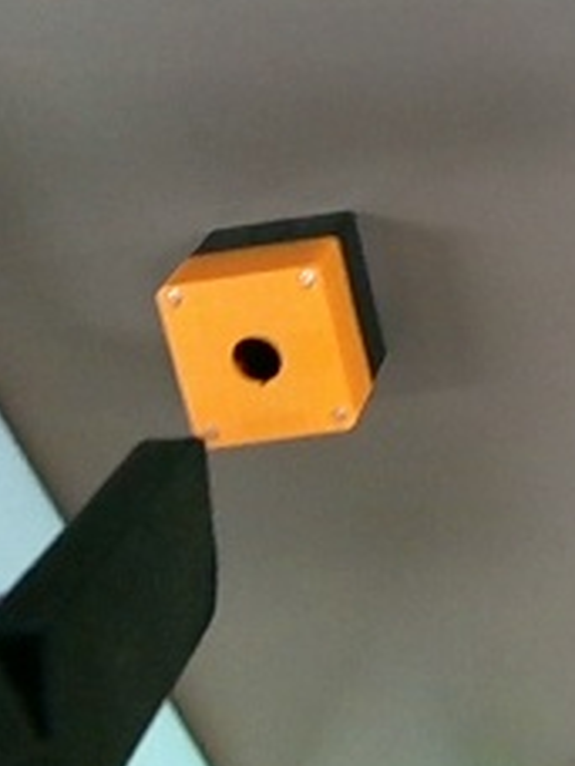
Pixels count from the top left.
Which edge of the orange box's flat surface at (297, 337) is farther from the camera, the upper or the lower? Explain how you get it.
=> Normal (right, down, forward): (-0.27, 0.47, -0.84)
Result: The lower edge
